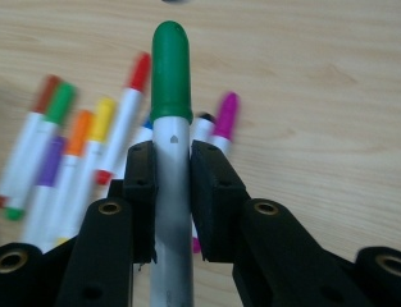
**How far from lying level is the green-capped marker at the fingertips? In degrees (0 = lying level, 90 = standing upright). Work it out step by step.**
Ends: upper (172, 21); lower (171, 122)
Axis, lower to upper (right, down, forward): [-0.02, -0.97, 0.25]
Up: [0.04, -0.42, -0.91]
Result: 11°

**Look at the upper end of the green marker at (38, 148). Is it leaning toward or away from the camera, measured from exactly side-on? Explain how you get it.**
Ends: upper (68, 83); lower (8, 218)
Axis, lower to upper (right, down, forward): [0.18, -0.89, 0.42]
Result: away

